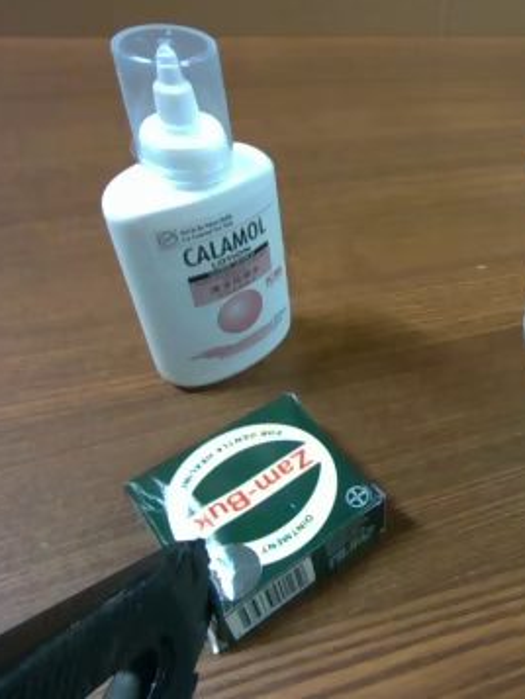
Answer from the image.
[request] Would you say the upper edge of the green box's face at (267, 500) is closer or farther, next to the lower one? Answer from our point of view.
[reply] Farther.
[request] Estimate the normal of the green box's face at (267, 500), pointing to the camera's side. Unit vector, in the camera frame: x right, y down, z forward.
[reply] x=-0.15, y=-0.67, z=-0.73
